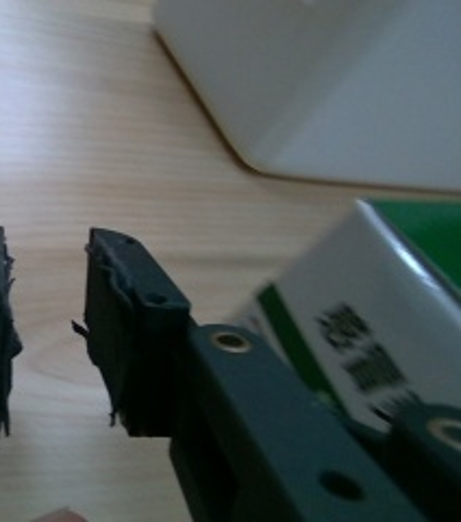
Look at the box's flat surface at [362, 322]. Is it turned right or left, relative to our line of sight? Left
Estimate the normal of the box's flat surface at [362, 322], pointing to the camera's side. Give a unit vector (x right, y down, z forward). (-0.78, -0.03, -0.62)
